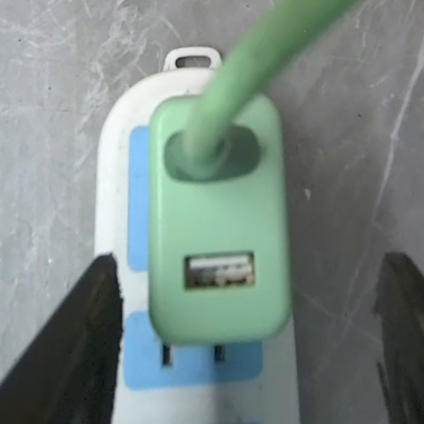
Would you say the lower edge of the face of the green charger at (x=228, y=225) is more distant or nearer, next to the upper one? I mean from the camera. More distant
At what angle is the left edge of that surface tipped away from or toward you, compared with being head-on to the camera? 2 degrees toward me
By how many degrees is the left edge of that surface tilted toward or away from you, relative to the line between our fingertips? 3 degrees toward me
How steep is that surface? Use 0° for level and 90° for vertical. 4 degrees
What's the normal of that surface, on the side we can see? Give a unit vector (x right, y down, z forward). [0.00, 0.15, -0.99]
